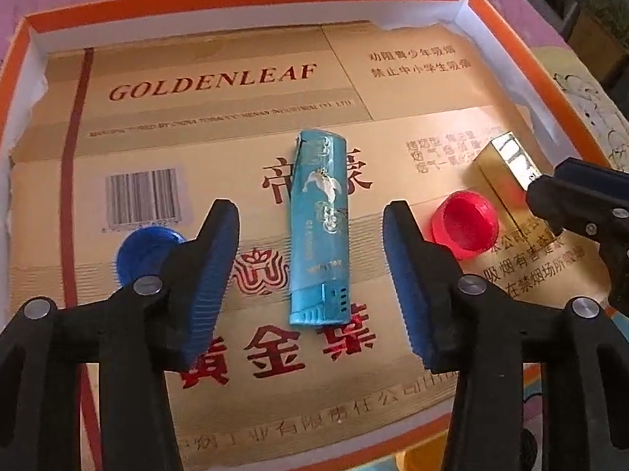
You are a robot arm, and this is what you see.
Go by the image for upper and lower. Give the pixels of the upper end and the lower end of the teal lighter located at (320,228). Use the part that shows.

(318,129) and (321,326)

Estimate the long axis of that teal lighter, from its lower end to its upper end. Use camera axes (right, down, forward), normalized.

(-0.01, -0.95, 0.31)

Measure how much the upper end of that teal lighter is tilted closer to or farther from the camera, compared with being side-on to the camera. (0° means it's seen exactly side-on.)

Farther from the camera by 21 deg

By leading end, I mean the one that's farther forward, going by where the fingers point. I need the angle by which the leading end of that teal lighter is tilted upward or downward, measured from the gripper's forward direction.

Upward by 38 deg

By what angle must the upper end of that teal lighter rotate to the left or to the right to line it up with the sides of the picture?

Turn it to the right by 1 deg

